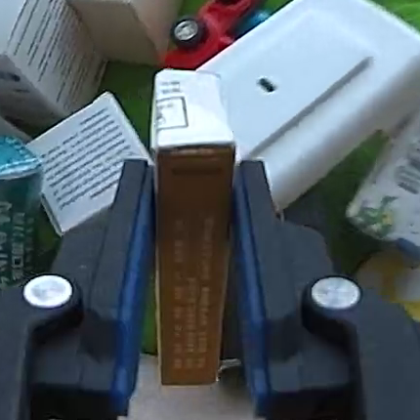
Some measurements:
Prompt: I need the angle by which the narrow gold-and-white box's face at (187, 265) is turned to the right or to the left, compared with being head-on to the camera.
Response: 4° to the right

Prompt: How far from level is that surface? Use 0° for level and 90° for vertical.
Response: 59°

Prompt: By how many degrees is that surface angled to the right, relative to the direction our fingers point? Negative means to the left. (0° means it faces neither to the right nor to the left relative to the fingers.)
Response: 3

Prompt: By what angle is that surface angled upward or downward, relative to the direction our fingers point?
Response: 7° downward

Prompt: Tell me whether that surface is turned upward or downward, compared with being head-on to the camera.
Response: Downward

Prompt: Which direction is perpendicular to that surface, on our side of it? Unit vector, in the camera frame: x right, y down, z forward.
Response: (0.08, 0.65, -0.76)

